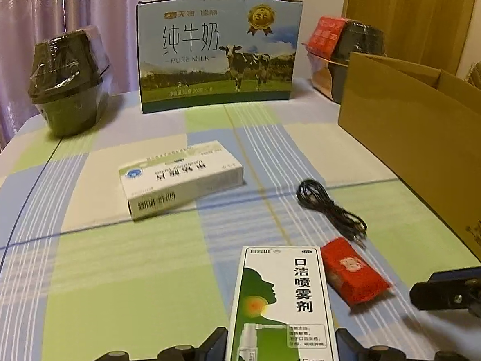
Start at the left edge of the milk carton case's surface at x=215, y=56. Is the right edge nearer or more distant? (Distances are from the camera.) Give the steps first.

Normal (right, down, forward): x=0.26, y=0.53, z=-0.80
Result: More distant.

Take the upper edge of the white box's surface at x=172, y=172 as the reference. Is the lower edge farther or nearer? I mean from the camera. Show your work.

Normal (right, down, forward): x=0.03, y=-0.82, z=-0.56
Result: Nearer.

